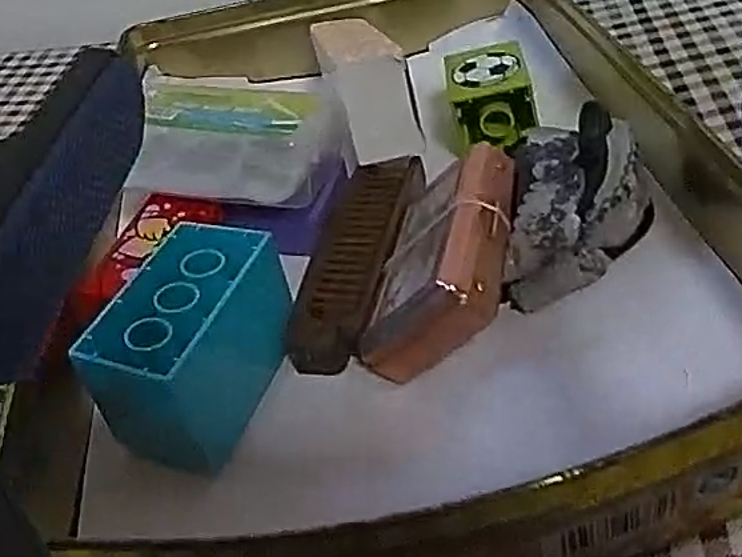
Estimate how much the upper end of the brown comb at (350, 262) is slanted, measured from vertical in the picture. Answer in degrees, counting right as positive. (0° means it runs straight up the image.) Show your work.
Ends: upper (394, 149); lower (306, 374)
Result: 22
